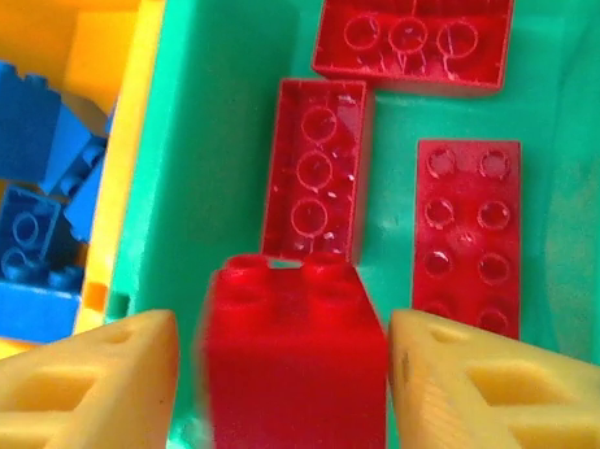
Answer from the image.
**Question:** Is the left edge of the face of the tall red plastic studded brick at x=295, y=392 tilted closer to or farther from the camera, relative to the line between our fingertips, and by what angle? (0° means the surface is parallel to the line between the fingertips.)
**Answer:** 4° farther

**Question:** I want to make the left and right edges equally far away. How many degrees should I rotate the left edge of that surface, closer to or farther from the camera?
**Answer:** turn it 2° closer to the camera

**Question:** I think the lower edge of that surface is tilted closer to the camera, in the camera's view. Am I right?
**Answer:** no

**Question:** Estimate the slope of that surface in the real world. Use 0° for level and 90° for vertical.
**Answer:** 29°

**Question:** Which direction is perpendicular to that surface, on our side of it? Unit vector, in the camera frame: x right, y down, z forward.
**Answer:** (-0.02, 0.38, -0.92)

